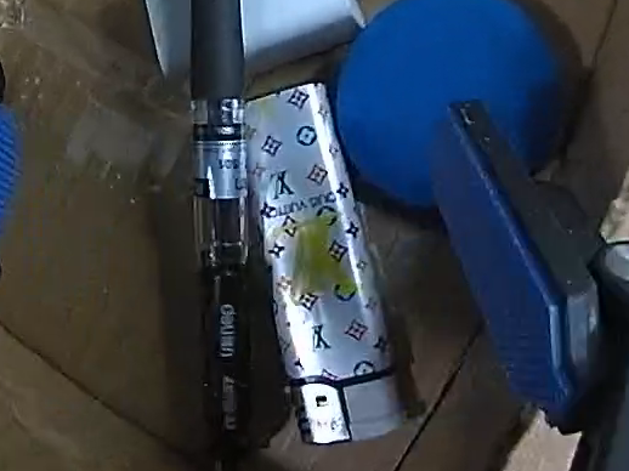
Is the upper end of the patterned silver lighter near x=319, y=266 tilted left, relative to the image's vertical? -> yep
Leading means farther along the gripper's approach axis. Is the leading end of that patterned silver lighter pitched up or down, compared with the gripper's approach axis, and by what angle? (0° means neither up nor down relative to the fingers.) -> up by 48°
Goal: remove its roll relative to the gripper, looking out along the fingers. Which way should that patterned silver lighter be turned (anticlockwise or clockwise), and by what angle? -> turn it clockwise by 12°
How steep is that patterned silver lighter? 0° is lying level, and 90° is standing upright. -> 2°
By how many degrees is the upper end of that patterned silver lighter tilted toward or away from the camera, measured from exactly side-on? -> 0°
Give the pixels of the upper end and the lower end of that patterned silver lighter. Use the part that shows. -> x=285, y=87 and x=351, y=443
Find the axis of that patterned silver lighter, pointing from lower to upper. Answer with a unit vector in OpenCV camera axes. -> [-0.19, -0.98, 0.03]
